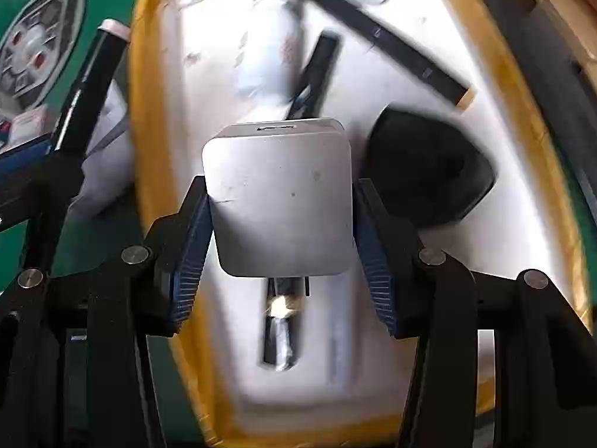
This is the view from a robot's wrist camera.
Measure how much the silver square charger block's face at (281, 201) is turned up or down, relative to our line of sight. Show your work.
Normal (right, down, forward): [-0.04, 0.42, -0.91]
Result: 21 deg down
